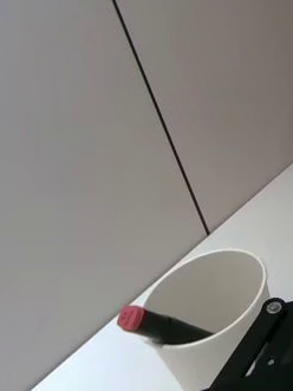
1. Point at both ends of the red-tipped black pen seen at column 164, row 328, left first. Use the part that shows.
column 118, row 316 and column 209, row 339
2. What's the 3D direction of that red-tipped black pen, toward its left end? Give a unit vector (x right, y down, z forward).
(-0.69, -0.40, -0.61)
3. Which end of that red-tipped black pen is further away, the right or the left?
right
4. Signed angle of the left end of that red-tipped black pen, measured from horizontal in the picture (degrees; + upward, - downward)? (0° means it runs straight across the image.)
14
